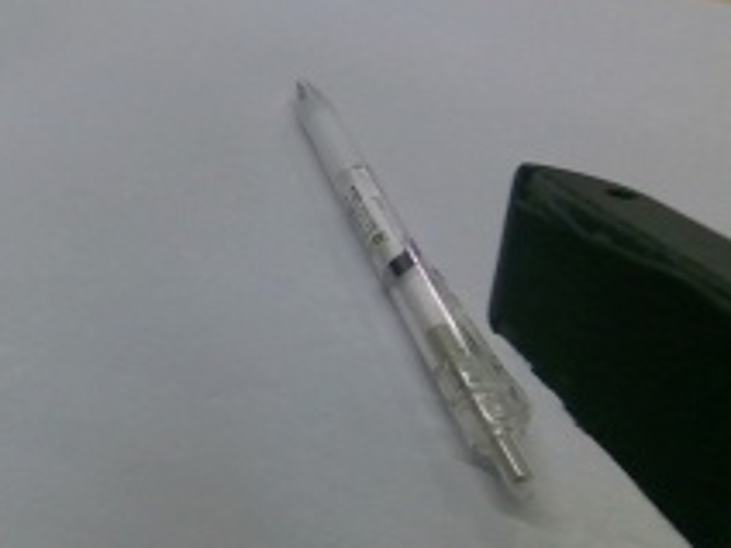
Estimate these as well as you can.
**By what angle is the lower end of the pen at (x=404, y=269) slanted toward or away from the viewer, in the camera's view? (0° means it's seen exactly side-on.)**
toward the viewer by 38 degrees

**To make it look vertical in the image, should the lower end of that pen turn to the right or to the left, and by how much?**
turn it to the left by 31 degrees

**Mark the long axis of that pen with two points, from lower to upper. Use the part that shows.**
(x=535, y=489) and (x=295, y=86)

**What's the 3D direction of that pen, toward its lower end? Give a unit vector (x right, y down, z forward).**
[0.36, 0.73, -0.59]

